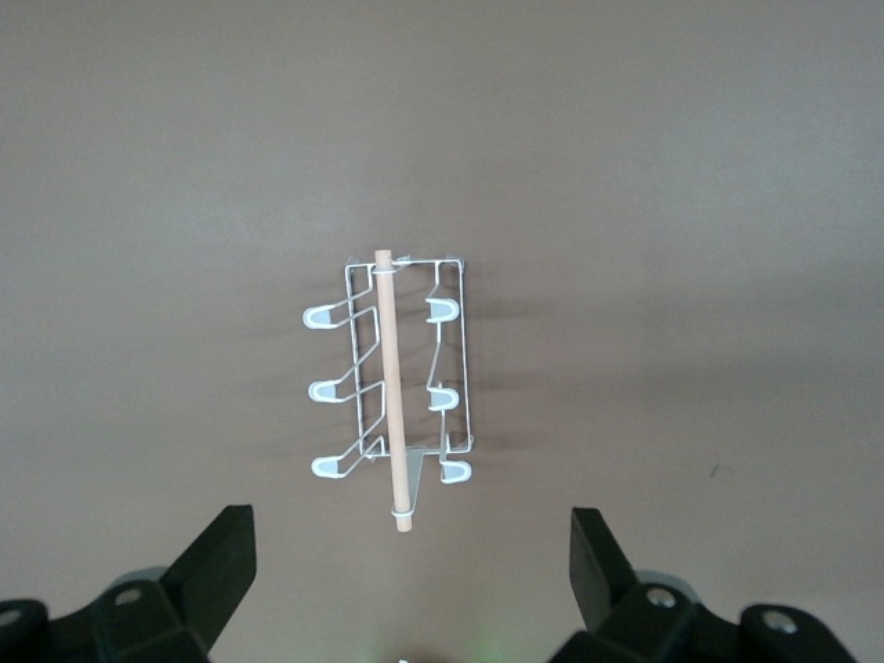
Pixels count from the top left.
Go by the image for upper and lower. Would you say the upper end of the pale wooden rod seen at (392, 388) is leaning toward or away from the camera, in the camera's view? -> Toward.
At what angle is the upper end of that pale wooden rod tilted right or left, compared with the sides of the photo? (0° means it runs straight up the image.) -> Left by 4°.
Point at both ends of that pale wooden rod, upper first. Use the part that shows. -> (382, 250) and (404, 532)
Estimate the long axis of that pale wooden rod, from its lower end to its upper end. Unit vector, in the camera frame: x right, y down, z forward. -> [-0.06, -0.98, -0.16]
